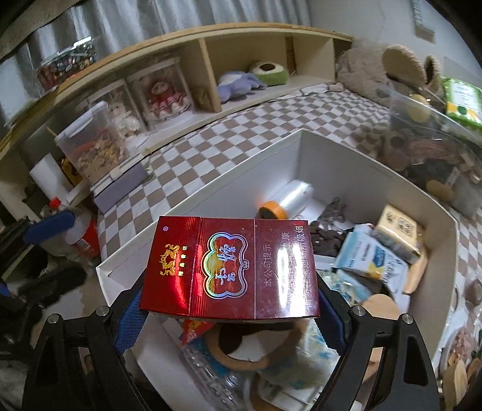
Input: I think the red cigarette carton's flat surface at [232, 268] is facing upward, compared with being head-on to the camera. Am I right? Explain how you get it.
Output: Normal (right, down, forward): x=0.01, y=-0.60, z=-0.80
Result: Yes.
